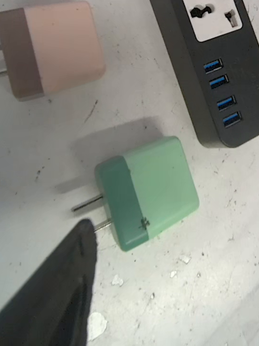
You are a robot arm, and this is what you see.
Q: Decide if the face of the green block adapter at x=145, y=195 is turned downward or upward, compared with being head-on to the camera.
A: down
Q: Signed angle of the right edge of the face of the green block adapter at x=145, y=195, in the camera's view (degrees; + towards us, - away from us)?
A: -14
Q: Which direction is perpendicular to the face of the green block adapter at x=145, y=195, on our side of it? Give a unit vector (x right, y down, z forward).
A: [0.19, 0.08, -0.98]
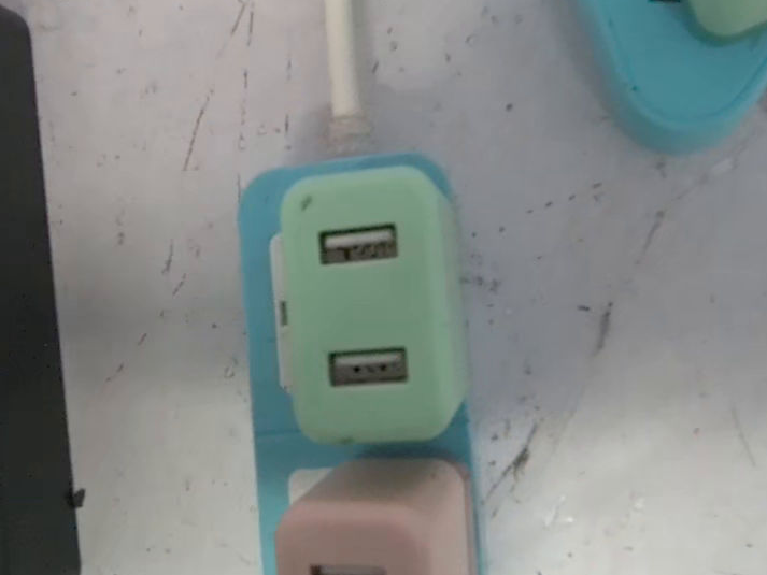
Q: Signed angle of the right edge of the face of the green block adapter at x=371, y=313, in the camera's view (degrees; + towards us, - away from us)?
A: 10
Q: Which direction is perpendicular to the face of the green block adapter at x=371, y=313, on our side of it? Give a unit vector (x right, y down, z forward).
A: [-0.16, -0.01, -0.99]
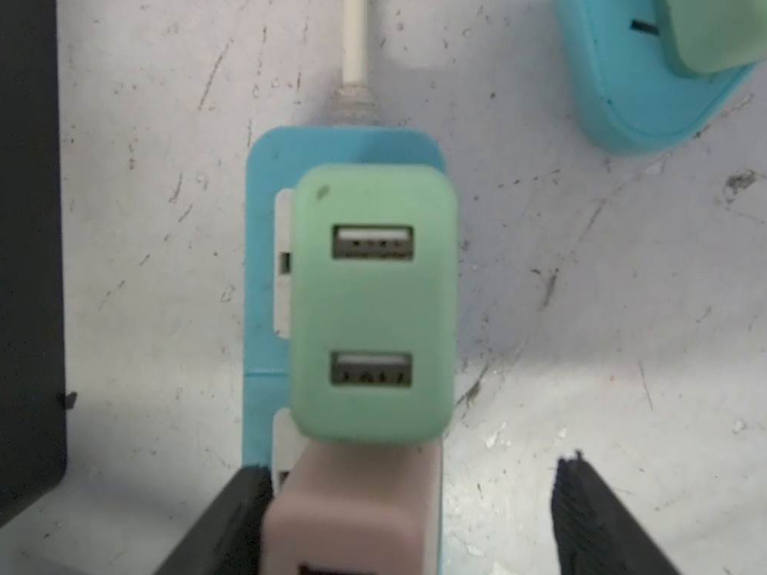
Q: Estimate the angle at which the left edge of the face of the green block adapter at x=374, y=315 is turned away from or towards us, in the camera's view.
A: away by 6 degrees
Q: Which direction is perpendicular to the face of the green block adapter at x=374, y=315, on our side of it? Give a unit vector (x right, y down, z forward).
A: [-0.08, 0.17, -0.98]
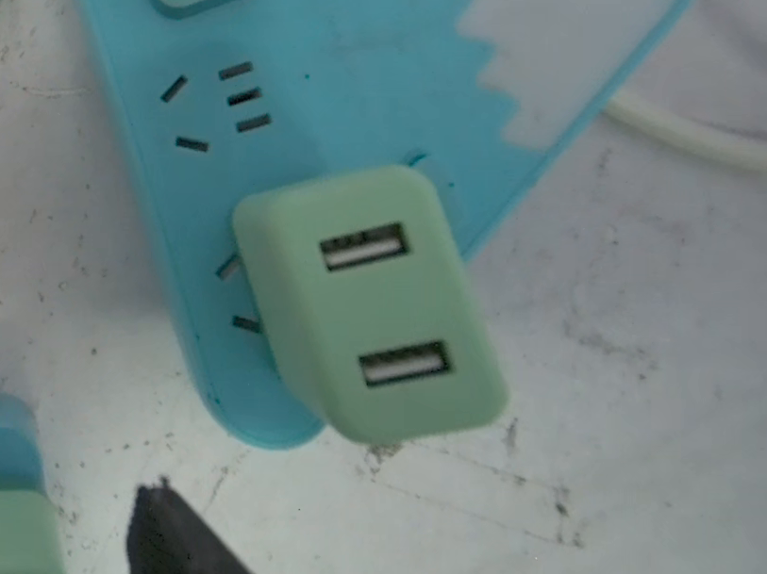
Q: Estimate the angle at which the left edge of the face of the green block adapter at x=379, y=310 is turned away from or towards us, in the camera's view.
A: towards by 18 degrees
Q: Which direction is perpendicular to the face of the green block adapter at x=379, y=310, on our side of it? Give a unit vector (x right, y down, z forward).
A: [0.32, 0.07, -0.95]
